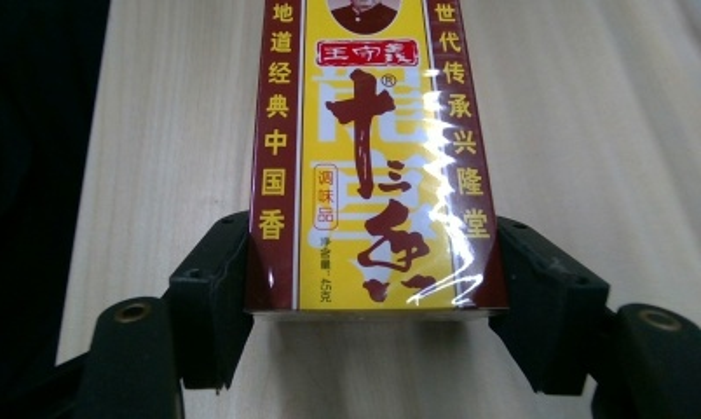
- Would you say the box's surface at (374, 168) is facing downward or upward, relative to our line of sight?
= Up.
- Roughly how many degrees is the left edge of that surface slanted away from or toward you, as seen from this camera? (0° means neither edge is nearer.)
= Toward by 6 deg.
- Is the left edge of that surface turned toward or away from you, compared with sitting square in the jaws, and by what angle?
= Away by 1 deg.
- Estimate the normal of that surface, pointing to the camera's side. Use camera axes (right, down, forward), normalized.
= [0.04, -0.32, -0.95]
